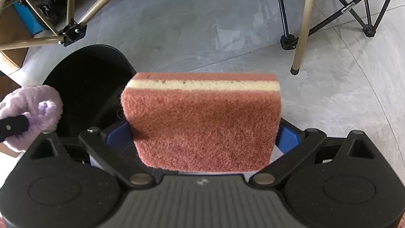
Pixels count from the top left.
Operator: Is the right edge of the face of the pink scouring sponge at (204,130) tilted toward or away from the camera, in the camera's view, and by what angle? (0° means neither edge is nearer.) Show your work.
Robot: Normal (right, down, forward): x=-0.11, y=0.52, z=-0.85
Result: 7 degrees toward.
